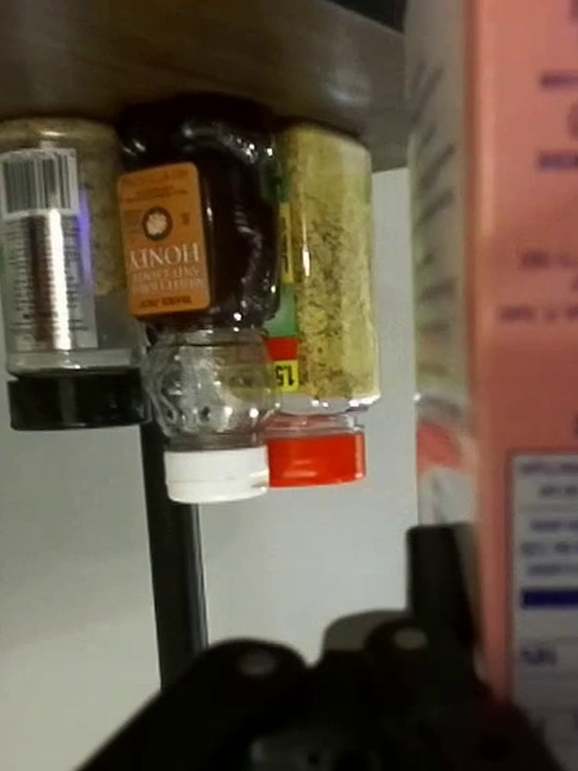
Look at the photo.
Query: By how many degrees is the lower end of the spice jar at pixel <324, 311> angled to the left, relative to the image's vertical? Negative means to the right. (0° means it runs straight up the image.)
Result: 1
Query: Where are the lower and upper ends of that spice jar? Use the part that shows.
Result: <319, 487> and <328, 124>
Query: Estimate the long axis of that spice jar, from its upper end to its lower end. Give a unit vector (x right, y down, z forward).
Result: (-0.03, 1.00, 0.01)
